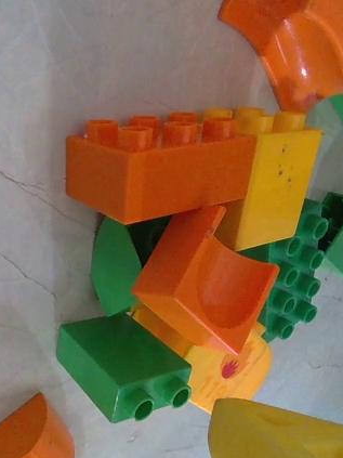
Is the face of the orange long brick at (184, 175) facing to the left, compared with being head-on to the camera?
nope
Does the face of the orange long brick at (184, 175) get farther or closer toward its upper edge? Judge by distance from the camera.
closer
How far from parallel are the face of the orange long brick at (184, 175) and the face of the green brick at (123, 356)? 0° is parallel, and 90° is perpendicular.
87 degrees
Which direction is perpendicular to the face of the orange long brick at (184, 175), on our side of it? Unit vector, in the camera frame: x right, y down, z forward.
(0.67, 0.30, -0.68)
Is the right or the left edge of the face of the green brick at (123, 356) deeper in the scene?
the right edge
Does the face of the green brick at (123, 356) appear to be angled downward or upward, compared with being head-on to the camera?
upward
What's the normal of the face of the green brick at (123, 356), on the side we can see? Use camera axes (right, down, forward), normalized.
(0.18, -0.94, -0.30)
